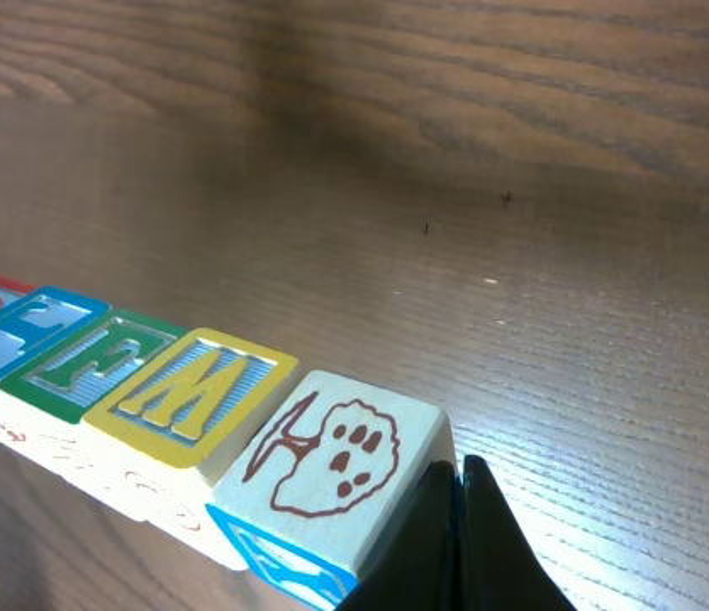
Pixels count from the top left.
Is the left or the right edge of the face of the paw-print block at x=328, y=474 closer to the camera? the right edge
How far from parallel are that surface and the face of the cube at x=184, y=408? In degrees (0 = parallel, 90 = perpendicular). 5°
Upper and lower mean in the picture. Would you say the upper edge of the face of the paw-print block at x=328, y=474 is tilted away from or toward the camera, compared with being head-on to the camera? away from the camera
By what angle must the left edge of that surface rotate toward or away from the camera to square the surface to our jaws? turn it toward the camera by 7°
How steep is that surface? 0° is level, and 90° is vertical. 47°
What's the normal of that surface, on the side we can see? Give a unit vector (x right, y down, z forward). [-0.23, -0.74, -0.63]
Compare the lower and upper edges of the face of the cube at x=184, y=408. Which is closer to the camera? the lower edge
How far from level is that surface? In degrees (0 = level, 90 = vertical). 52°
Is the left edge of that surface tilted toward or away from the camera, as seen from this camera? away from the camera
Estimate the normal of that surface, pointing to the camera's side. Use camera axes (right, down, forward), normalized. [-0.22, -0.79, -0.57]
